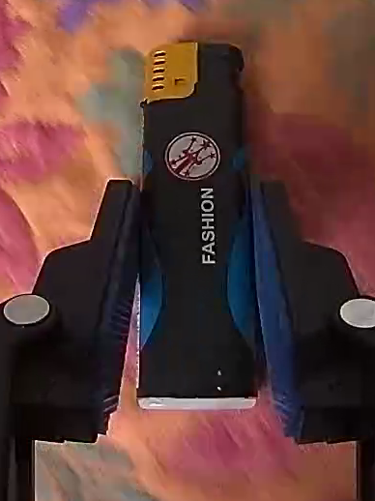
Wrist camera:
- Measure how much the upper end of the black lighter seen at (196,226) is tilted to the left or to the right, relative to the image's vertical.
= To the left by 3°.
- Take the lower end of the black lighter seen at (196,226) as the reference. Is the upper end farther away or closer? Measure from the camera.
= Farther away.
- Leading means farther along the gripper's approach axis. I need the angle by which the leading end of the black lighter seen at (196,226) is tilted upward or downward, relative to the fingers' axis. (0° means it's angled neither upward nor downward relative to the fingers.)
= Upward by 39°.
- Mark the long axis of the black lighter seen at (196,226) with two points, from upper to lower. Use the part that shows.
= (186,41) and (206,410)
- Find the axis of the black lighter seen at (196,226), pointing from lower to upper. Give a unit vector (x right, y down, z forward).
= (-0.05, -0.96, 0.28)
